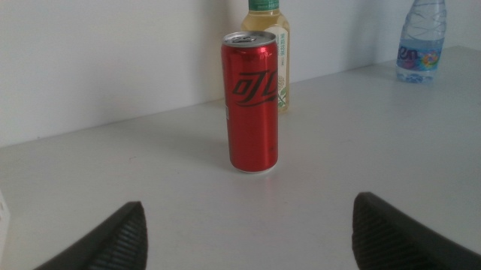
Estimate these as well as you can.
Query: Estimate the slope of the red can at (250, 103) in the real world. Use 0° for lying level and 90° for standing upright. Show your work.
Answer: Ends: lower (253, 172); upper (248, 31)
Axis, upper to lower (right, down, forward): (0.04, 0.84, 0.54)
Up: (-0.06, -0.87, -0.48)
Result: 86°.
